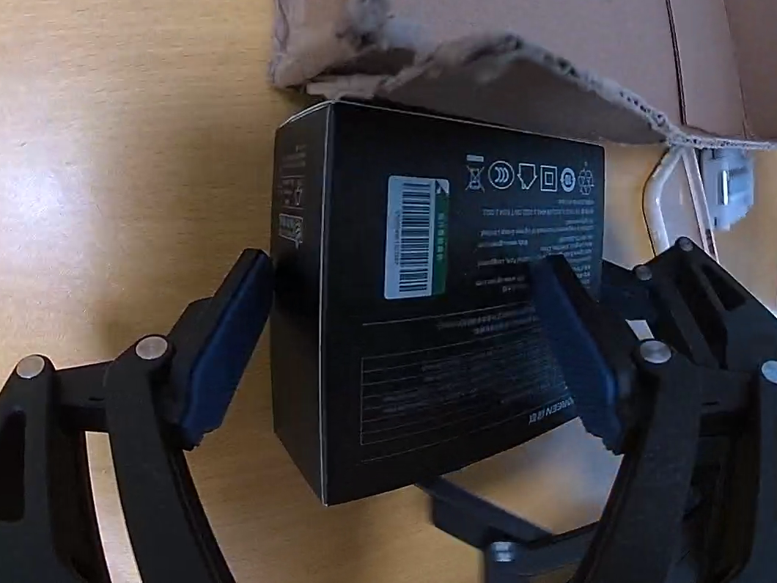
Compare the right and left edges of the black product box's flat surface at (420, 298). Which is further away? Right
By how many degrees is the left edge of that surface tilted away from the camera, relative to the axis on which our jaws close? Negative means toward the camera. -29
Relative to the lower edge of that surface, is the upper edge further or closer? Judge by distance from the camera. Closer
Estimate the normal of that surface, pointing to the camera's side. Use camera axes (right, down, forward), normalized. [0.47, 0.18, -0.86]
